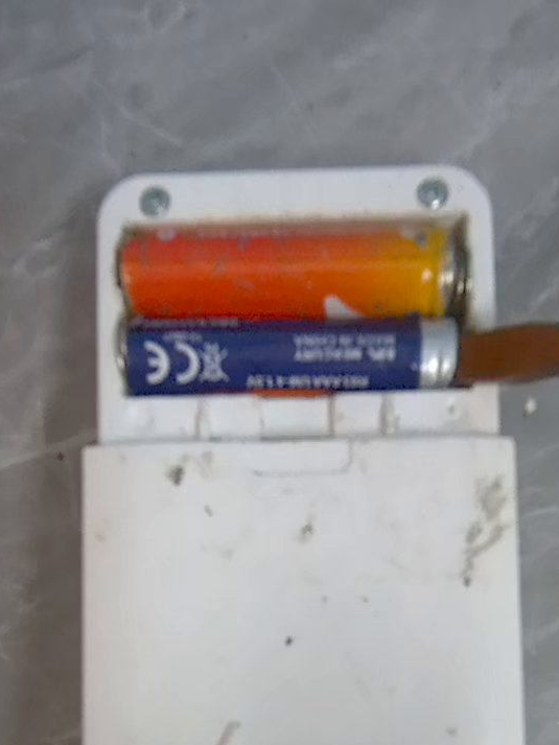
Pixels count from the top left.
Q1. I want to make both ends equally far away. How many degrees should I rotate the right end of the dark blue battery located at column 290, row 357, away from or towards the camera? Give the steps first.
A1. Ends: right column 455, row 355; left column 124, row 359
Axis, left to right (right, down, forward): (1.00, -0.02, -0.08)
Result: turn it away from the camera by 4°

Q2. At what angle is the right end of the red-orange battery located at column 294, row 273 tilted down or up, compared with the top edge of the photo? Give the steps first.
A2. Ends: right column 467, row 271; left column 118, row 276
Result: up by 1°

